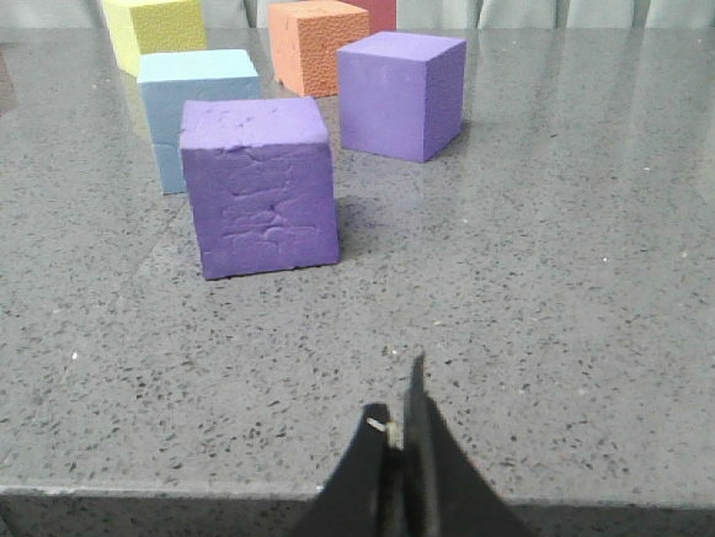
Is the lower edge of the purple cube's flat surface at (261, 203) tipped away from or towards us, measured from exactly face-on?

away

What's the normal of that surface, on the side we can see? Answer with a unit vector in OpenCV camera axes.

(0.19, 0.49, -0.85)

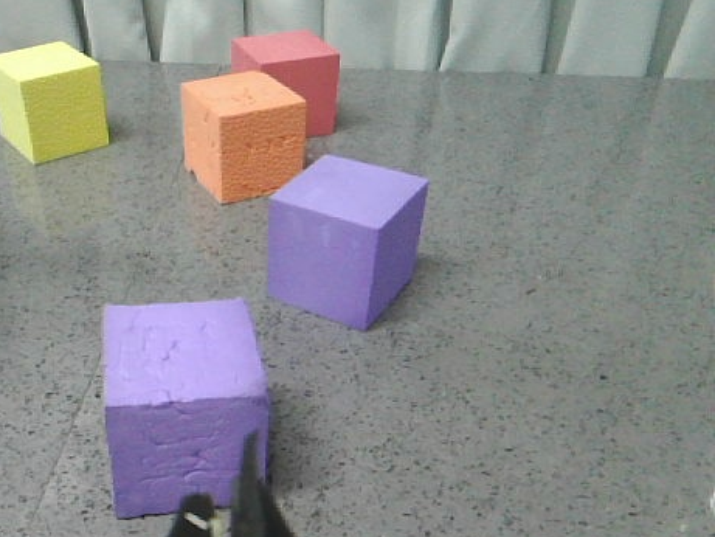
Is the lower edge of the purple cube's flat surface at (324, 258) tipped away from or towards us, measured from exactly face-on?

away

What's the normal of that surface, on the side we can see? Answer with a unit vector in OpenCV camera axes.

(-0.45, 0.46, -0.77)

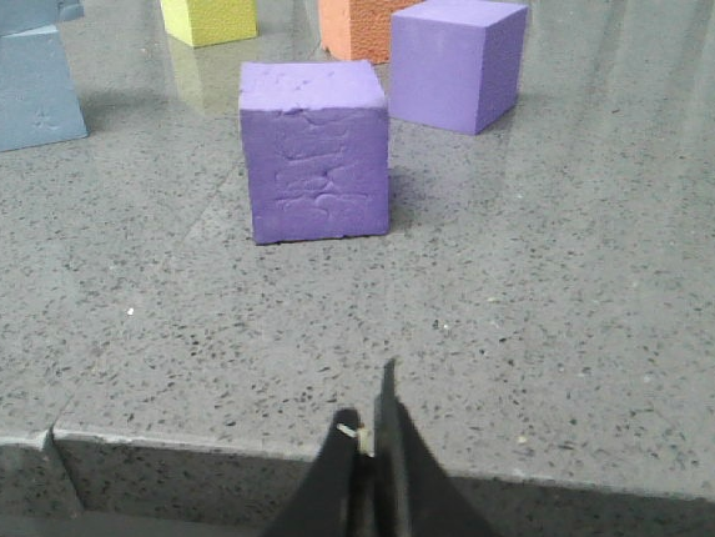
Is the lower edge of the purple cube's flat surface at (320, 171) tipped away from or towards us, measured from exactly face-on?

away

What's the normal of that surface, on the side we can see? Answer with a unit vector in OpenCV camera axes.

(0.13, 0.53, -0.84)

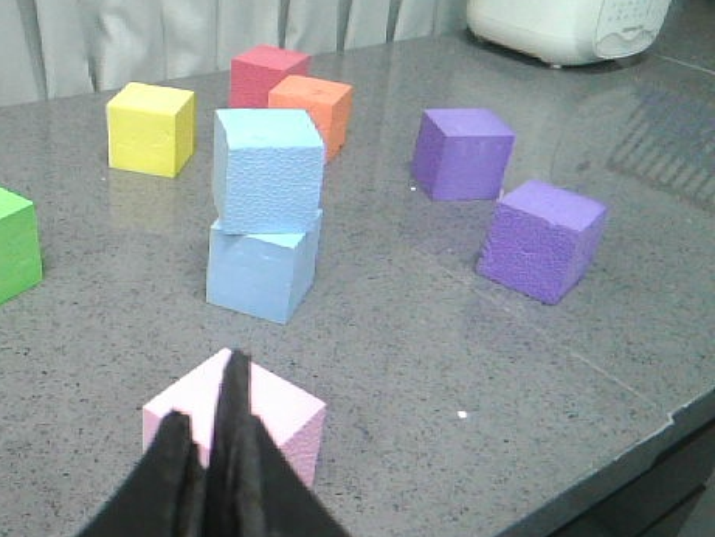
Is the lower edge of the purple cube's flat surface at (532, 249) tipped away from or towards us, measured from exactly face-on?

away

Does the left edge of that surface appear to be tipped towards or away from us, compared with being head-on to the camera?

away

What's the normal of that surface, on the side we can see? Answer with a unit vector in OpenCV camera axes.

(-0.52, 0.36, -0.77)

